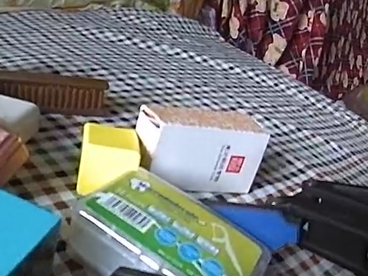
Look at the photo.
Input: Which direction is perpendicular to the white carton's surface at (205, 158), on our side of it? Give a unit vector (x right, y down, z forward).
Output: [0.43, 0.49, -0.75]
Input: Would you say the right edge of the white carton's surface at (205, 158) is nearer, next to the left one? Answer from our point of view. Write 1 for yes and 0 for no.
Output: 0
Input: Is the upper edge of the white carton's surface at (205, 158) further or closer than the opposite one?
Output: closer
